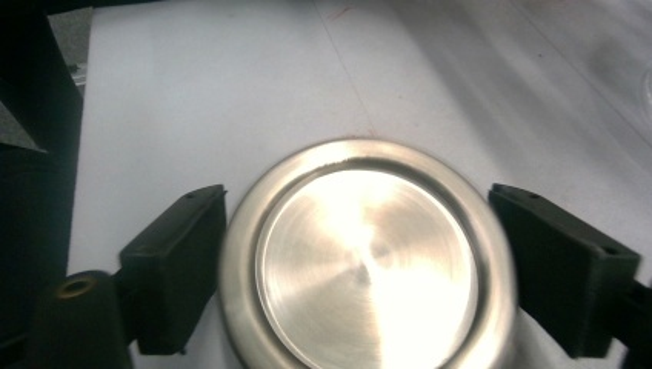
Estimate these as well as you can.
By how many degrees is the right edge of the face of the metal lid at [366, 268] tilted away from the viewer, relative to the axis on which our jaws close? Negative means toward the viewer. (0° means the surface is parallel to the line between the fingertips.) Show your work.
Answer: Normal (right, down, forward): [-0.03, -0.54, -0.84]
Line between the fingertips: [1.00, 0.01, 0.01]
Result: -2
